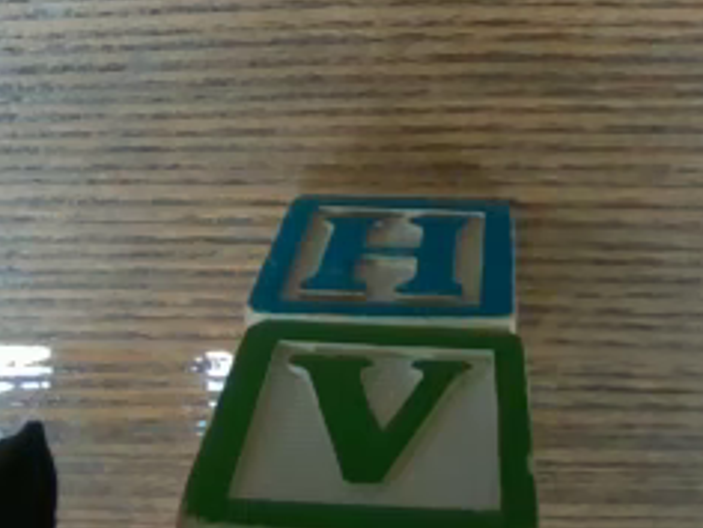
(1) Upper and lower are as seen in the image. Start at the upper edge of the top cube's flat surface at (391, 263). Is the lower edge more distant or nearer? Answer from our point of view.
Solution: nearer
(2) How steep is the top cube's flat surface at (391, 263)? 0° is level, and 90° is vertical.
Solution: 89°
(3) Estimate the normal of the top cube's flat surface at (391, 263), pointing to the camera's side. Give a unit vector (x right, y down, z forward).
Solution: (-0.02, -0.88, -0.48)
